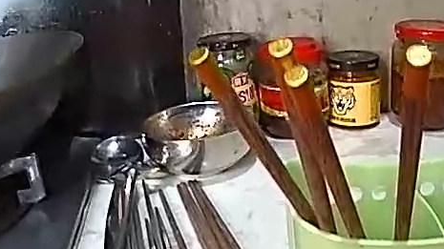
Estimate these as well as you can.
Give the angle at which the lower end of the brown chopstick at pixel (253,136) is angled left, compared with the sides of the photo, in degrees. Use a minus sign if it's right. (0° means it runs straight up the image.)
-35
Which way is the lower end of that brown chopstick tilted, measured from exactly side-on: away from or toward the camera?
away from the camera
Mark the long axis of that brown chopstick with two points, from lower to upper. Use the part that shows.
(313,222) and (193,50)
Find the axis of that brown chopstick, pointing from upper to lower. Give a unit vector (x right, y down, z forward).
[0.45, 0.61, 0.65]
